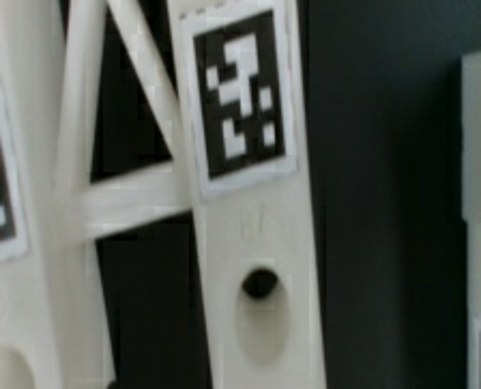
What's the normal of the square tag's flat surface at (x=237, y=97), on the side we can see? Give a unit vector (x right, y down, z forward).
x=-0.01, y=0.13, z=-0.99
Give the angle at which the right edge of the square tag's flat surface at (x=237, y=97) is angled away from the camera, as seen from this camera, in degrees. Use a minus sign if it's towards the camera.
-1
